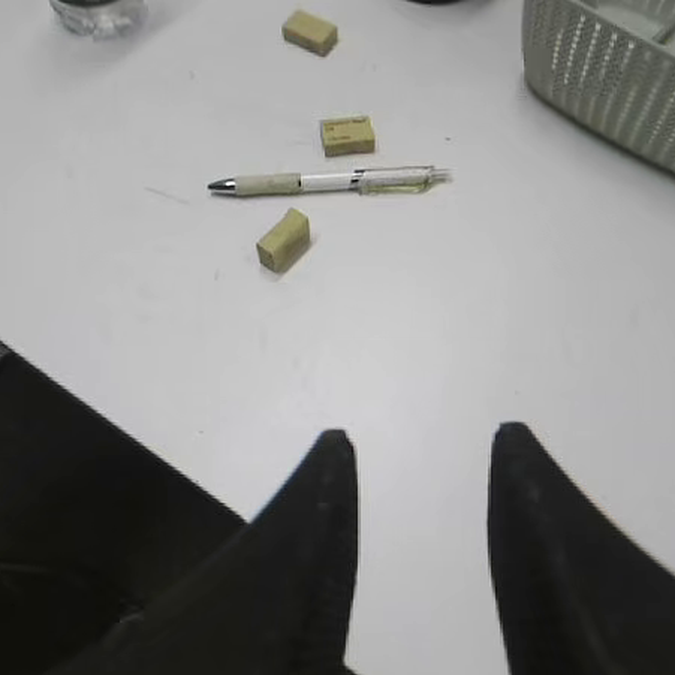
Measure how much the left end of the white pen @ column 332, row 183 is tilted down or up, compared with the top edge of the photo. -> down by 2 deg
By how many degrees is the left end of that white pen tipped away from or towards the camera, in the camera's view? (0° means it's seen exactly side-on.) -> towards by 3 deg
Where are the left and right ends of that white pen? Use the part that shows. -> column 208, row 188 and column 449, row 177
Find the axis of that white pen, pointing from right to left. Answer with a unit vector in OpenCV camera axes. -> x=-1.00, y=0.08, z=-0.05
